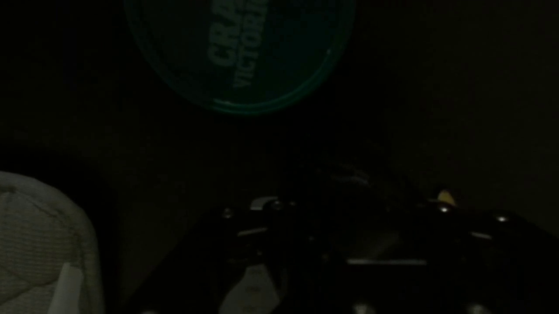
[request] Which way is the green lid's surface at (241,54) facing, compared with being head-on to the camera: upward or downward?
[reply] Down
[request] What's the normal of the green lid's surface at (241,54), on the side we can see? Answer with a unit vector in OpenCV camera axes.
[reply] [0.05, 0.51, -0.86]
